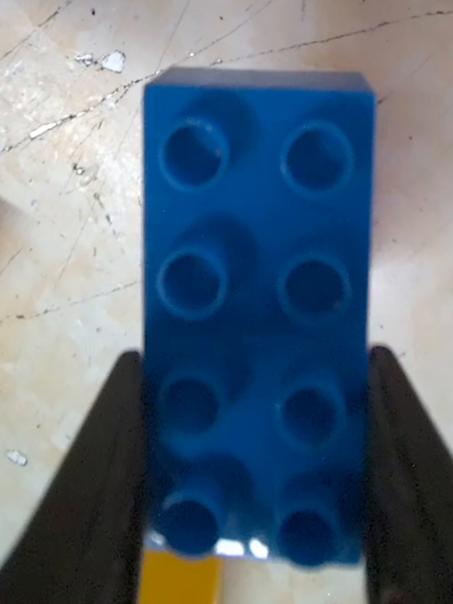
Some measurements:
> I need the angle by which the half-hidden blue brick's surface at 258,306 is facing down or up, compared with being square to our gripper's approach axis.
25 deg up.
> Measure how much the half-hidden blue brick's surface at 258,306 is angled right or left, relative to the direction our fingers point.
5 deg left.
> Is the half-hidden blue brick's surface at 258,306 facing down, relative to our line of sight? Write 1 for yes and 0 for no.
1
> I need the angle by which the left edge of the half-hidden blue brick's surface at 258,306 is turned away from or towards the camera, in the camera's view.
3 deg away.
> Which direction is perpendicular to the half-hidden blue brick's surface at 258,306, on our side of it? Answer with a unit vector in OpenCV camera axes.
(-0.09, 0.39, -0.92)
